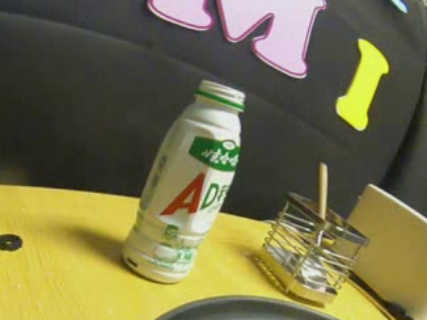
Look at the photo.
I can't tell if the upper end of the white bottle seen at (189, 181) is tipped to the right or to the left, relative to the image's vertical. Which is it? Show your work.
Ends: upper (224, 85); lower (148, 278)
Result: right
